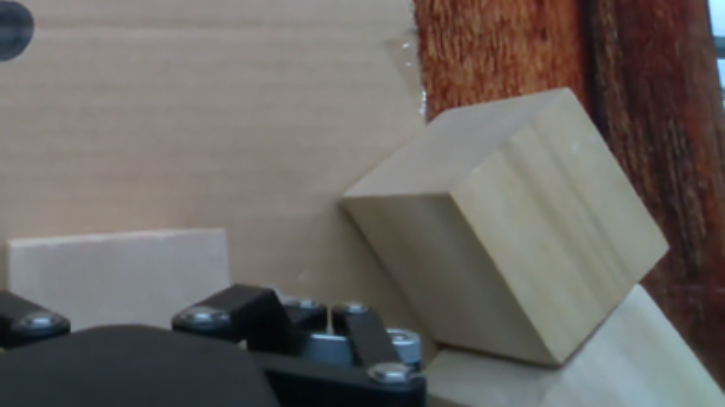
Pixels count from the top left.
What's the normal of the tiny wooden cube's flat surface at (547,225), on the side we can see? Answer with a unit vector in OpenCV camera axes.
(0.54, -0.04, -0.84)
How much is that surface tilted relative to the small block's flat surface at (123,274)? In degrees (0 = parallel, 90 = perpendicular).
8°.
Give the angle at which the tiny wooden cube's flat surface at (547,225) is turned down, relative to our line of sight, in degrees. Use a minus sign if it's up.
-3
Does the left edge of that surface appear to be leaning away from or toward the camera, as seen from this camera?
Toward the camera.
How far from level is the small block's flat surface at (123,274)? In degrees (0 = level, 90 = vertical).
5°.
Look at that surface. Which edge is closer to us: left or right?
The left edge.
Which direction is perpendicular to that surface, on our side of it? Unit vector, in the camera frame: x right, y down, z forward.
(0.44, -0.12, -0.89)
